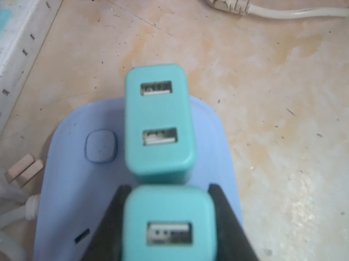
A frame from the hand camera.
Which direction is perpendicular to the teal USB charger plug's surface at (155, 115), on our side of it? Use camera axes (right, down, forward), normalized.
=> [0.05, -0.27, -0.96]
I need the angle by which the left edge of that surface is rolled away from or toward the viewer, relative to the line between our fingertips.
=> 1° toward
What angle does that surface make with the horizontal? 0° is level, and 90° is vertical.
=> 1°
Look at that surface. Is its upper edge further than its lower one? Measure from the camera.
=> yes
